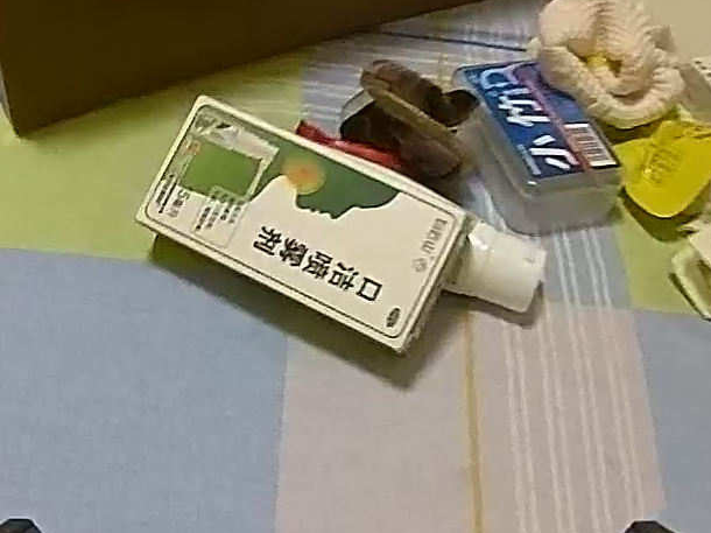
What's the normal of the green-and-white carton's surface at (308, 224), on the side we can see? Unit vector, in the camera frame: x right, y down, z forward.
x=-0.12, y=-0.17, z=-0.98

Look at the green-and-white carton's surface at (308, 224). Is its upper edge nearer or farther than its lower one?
Farther

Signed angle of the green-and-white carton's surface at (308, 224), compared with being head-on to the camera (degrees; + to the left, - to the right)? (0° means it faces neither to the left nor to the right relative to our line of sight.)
10

